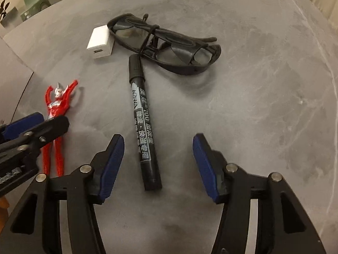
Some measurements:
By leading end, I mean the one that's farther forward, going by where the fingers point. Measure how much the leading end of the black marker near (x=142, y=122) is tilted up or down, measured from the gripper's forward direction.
Up by 46°.

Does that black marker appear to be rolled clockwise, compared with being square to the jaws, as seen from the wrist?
No.

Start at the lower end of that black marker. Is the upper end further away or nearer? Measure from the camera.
Further away.

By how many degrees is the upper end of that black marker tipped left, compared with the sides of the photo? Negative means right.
8

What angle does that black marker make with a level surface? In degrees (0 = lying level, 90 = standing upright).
2°.

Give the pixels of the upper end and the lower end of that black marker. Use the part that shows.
(x=134, y=53) and (x=153, y=191)

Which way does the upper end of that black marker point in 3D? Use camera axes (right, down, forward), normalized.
[-0.19, -0.94, 0.30]

